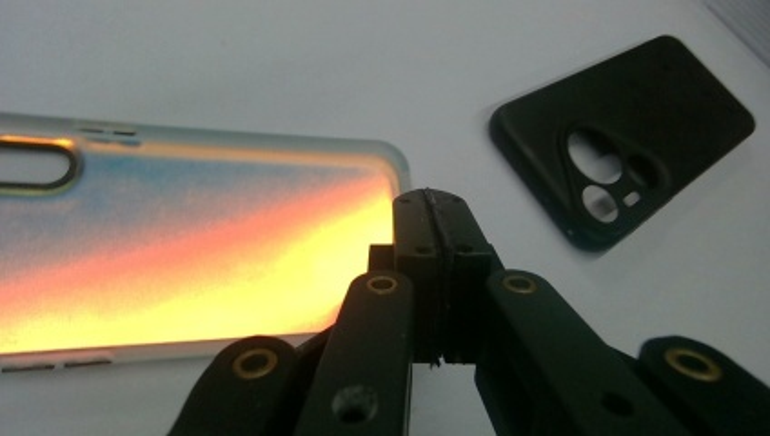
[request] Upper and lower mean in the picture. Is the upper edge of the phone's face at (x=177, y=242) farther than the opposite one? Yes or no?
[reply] yes
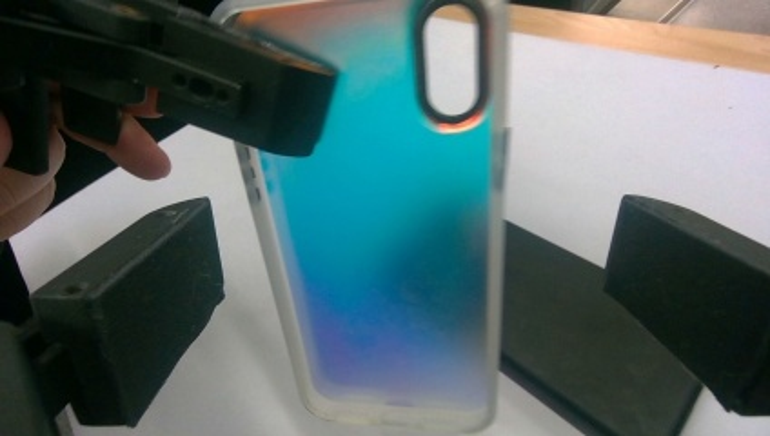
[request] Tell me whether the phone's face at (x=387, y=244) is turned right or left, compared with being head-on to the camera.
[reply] left
